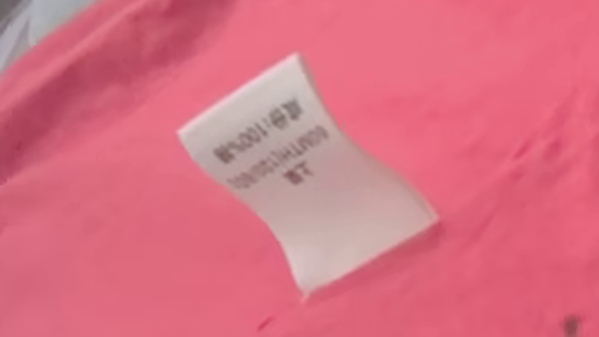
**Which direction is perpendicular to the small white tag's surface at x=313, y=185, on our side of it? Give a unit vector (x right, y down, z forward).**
(-0.03, 0.68, -0.73)

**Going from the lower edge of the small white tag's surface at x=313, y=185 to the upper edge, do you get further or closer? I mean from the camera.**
closer

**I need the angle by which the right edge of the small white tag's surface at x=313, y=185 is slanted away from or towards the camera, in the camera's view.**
towards by 2 degrees

